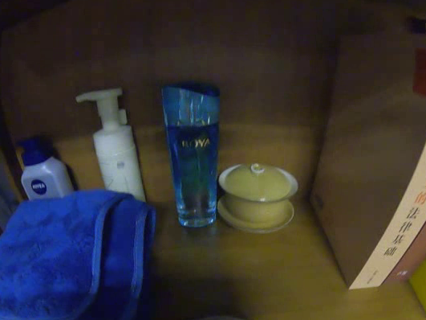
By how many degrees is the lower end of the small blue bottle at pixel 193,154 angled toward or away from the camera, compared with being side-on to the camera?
Away by 31°
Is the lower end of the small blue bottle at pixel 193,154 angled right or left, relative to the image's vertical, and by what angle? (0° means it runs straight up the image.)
Right by 4°
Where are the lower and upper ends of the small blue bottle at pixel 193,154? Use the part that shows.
199,226 and 188,83
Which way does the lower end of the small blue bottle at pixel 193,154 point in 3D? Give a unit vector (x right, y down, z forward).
[0.02, 0.87, 0.48]
